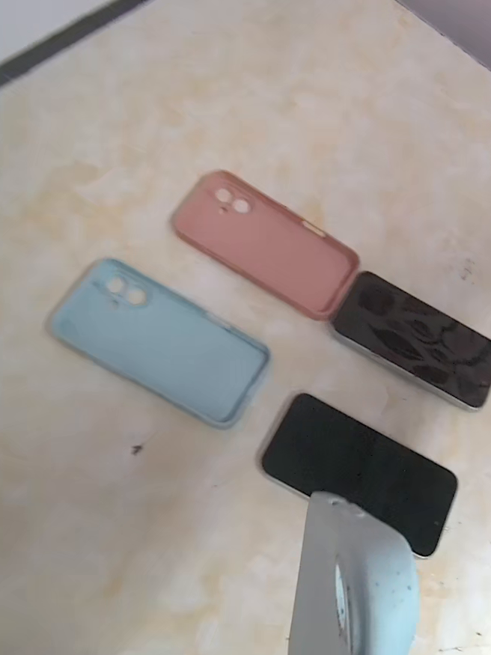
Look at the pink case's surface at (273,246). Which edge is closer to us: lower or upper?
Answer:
lower
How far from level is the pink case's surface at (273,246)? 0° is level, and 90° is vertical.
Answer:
0°
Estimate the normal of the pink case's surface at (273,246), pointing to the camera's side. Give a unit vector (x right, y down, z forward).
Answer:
[0.02, -0.52, -0.86]
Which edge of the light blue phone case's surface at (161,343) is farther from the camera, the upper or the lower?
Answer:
upper
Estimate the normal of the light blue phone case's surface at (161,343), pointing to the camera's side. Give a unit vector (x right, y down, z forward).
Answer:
[0.03, -0.52, -0.86]
